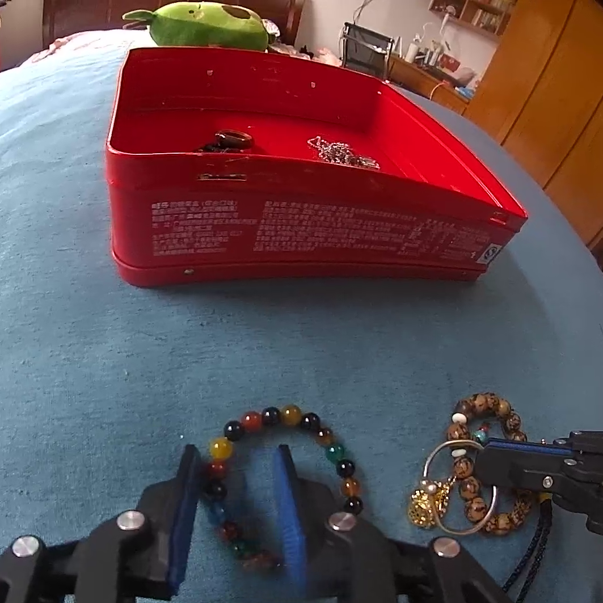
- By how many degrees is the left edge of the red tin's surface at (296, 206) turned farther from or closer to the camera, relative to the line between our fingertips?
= 12° closer.
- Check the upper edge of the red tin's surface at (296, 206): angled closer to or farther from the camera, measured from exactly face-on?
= Closer.
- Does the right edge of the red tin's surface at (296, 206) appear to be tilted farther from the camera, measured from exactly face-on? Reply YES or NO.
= YES
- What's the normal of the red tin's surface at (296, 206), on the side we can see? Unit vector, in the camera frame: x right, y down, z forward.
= [0.30, 0.78, -0.55]
